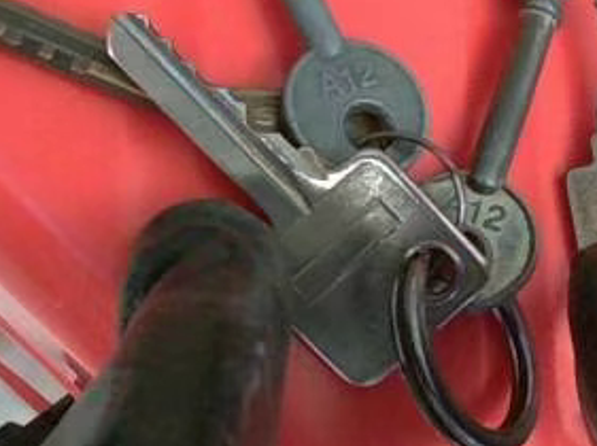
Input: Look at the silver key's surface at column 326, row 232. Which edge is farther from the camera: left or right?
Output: right
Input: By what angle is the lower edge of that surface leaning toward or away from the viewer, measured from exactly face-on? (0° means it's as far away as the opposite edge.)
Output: 4° toward
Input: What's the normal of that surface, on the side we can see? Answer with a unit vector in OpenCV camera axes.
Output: [0.20, -0.08, -0.98]
